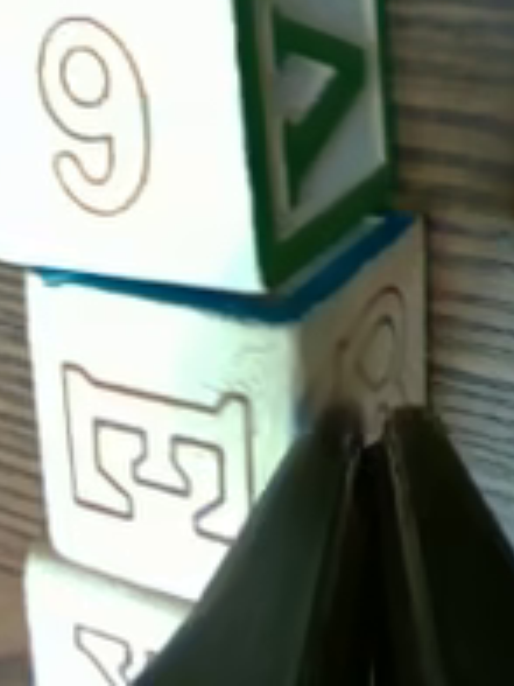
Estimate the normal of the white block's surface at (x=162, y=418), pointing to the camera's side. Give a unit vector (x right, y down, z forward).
(-0.46, 0.42, -0.78)
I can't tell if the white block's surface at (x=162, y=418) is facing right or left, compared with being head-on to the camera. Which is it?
Left.
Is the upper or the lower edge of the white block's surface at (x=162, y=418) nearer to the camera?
Upper.
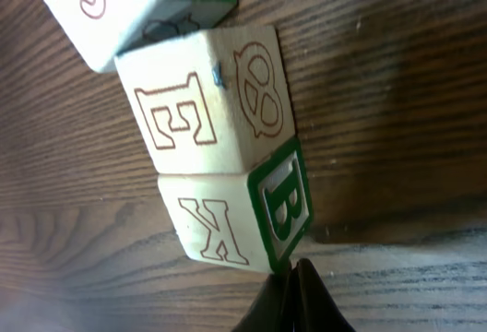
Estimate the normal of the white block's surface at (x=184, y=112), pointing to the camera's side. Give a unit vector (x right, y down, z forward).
(-0.50, 0.41, -0.76)
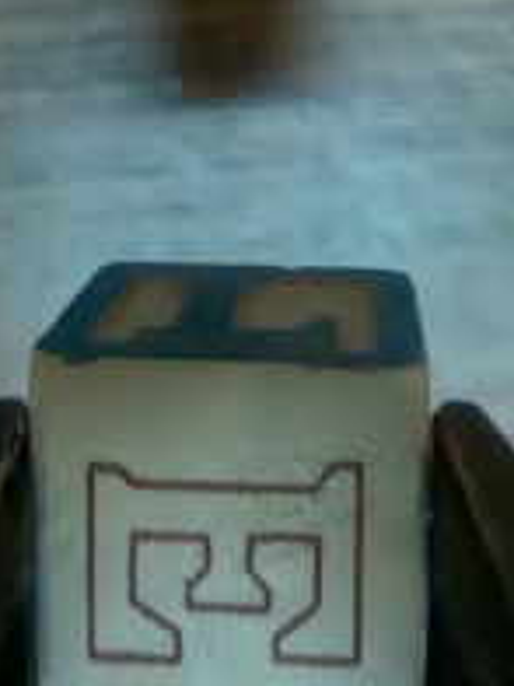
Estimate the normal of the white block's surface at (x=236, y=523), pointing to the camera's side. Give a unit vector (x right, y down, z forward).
(-0.04, 0.25, -0.97)
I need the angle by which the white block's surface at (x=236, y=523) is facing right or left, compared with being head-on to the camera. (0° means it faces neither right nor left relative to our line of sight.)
Left by 4°.
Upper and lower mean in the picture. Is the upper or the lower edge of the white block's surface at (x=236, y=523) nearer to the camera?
Upper.
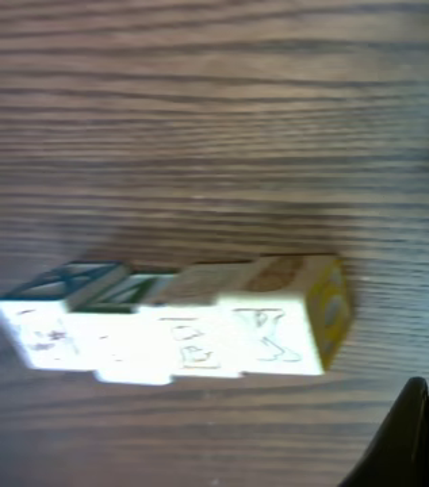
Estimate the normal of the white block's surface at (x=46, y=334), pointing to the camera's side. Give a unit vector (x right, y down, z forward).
(-0.55, 0.40, -0.73)
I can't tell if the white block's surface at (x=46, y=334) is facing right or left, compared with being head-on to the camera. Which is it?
Left.
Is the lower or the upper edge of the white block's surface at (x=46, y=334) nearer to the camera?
Upper.
